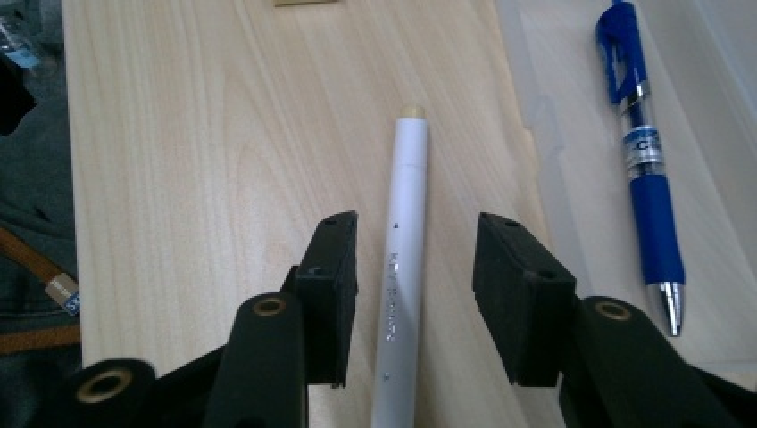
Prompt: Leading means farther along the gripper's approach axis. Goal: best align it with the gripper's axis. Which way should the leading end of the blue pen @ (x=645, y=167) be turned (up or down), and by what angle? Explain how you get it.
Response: Ends: upper (x=614, y=0); lower (x=675, y=336)
Axis, lower to upper (right, down, forward): x=0.11, y=-0.91, z=0.39
Fingers: x=-0.01, y=-0.31, z=0.95
Result: turn it 49 deg down

